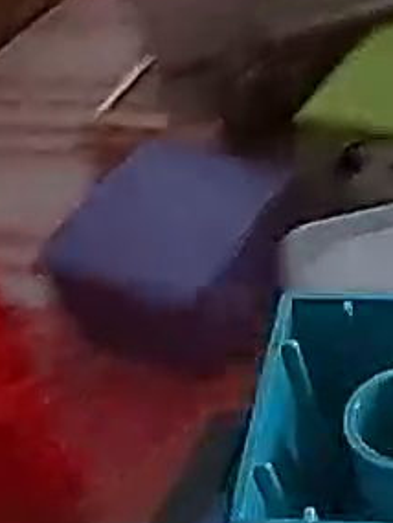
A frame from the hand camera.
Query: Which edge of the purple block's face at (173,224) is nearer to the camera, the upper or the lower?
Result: lower
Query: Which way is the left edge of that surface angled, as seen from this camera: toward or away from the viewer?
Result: away
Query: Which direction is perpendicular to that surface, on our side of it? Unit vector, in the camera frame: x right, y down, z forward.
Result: [-0.30, -0.70, -0.65]
